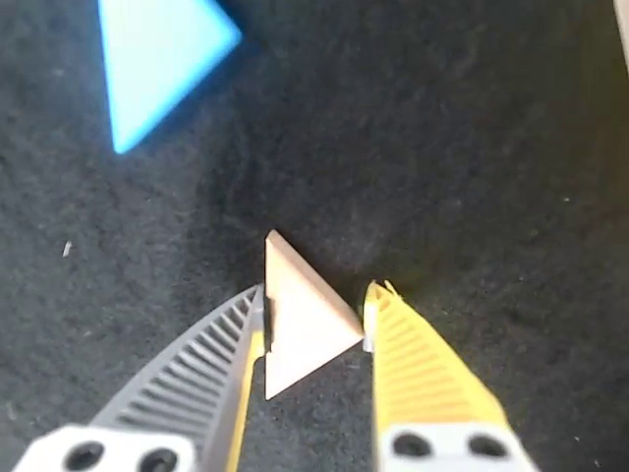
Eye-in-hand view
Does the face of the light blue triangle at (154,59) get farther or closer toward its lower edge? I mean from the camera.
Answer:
Farther
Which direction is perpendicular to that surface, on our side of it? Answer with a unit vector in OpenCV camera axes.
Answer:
[0.03, 0.50, -0.86]
